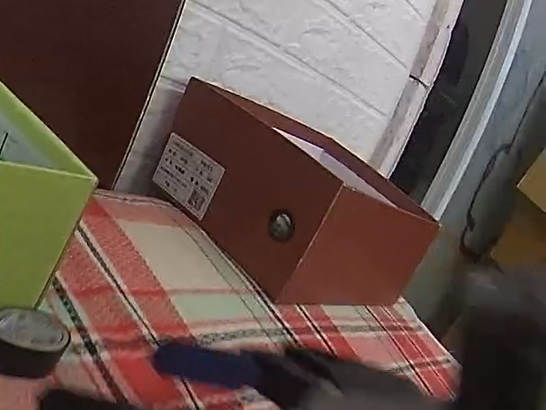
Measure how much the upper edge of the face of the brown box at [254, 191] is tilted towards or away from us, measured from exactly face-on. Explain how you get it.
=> Normal (right, down, forward): x=-0.52, y=-0.09, z=-0.85
Result: 7 deg away
